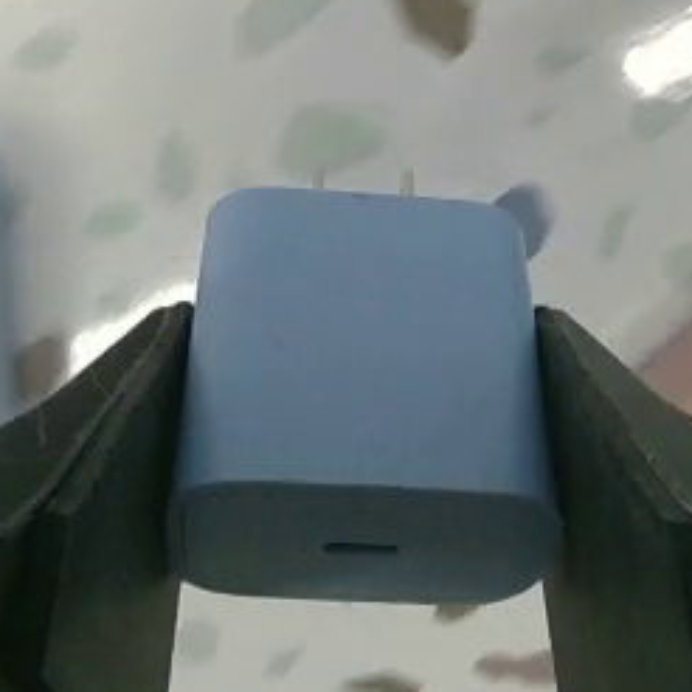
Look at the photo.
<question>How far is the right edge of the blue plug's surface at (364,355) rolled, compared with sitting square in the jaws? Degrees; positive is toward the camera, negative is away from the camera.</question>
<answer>-5</answer>
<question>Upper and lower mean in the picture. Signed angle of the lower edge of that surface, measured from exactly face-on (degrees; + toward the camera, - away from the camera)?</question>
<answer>32</answer>
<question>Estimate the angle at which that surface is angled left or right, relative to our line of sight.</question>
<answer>right by 5 degrees</answer>
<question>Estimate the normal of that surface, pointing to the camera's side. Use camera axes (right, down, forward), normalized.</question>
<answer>[0.06, -0.54, -0.84]</answer>
